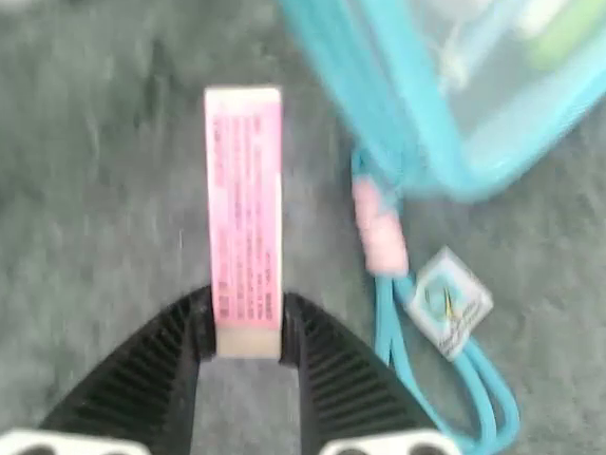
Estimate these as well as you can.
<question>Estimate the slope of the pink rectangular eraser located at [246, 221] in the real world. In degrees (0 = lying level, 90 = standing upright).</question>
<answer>12 degrees</answer>
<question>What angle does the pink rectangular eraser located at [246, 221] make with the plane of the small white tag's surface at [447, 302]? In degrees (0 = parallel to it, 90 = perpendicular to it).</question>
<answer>12 degrees</answer>
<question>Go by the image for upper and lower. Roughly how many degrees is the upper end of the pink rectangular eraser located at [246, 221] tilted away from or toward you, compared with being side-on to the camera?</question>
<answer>Toward me by 29 degrees</answer>
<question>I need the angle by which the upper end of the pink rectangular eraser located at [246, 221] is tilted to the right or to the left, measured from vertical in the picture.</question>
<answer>To the left by 1 degree</answer>
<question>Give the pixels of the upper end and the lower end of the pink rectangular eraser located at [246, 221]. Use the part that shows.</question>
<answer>[244, 87] and [248, 358]</answer>
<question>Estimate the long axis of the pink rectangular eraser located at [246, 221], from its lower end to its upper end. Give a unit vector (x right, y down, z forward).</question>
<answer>x=0.04, y=-0.89, z=-0.45</answer>
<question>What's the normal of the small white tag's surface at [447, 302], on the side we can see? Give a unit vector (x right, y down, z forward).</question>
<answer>x=0.13, y=0.26, z=-0.96</answer>
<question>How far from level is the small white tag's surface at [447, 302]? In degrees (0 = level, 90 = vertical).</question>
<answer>1 degree</answer>
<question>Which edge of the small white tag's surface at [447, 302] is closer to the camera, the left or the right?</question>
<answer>The left edge</answer>
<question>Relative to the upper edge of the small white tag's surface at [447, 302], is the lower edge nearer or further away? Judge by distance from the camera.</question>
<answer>Further away</answer>
